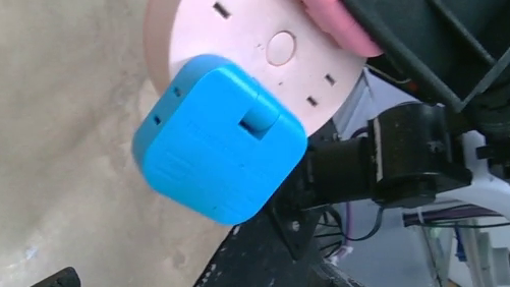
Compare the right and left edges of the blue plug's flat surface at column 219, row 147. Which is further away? Right
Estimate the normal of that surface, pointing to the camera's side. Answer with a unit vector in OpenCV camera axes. [0.48, 0.36, -0.80]
